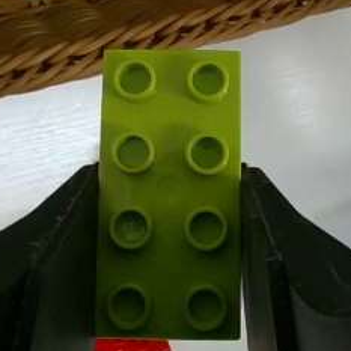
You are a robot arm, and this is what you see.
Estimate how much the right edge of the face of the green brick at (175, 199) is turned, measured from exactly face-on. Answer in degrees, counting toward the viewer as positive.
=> 0
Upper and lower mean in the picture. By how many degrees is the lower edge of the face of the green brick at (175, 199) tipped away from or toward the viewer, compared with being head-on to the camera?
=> Toward by 2 degrees
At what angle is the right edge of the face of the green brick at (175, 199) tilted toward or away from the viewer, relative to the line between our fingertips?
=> Away by 3 degrees
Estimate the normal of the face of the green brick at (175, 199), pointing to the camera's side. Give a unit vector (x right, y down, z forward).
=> (0.01, -0.07, -1.00)
